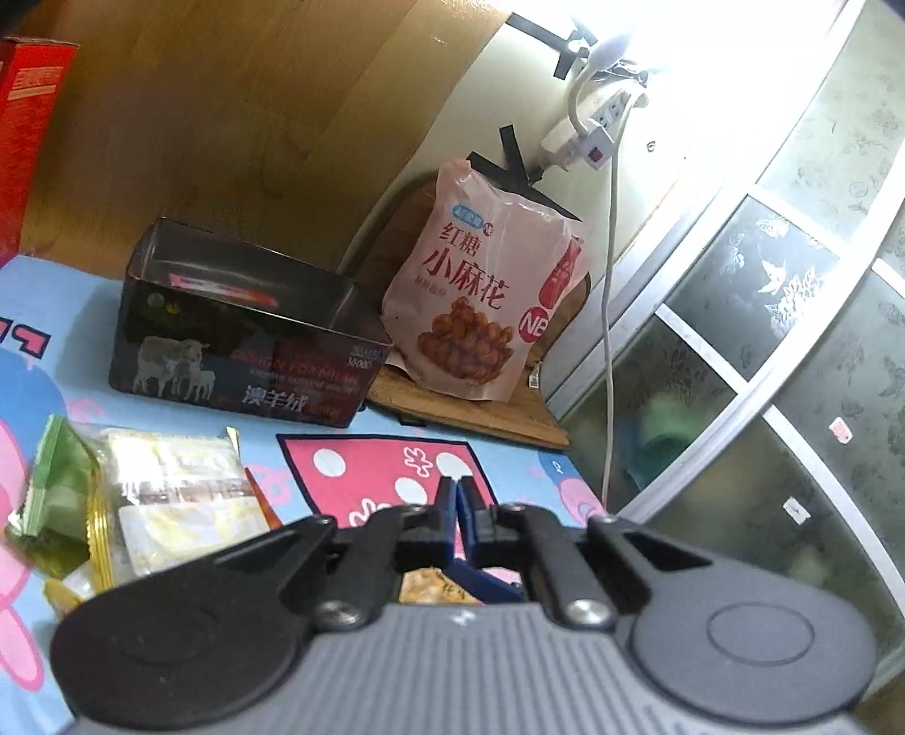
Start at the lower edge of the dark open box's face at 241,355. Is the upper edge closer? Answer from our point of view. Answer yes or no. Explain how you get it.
Normal (right, down, forward): (0.45, 0.58, -0.68)
Result: Yes
